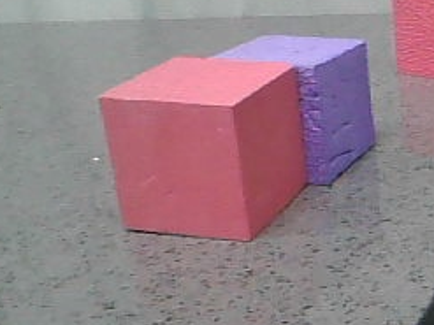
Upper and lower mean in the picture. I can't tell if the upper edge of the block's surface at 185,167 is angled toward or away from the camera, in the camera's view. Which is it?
toward

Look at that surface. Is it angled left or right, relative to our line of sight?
left

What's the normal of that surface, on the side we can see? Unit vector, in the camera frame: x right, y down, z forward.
x=-0.50, y=0.38, z=-0.78

